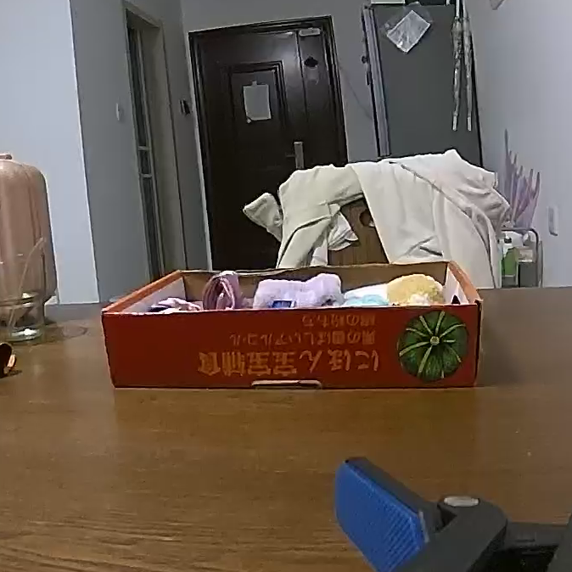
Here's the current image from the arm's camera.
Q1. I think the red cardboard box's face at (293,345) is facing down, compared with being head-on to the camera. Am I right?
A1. yes

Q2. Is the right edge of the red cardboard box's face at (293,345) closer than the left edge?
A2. yes

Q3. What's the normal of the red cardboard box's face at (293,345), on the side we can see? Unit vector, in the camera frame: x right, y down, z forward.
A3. (-0.15, 0.26, -0.95)

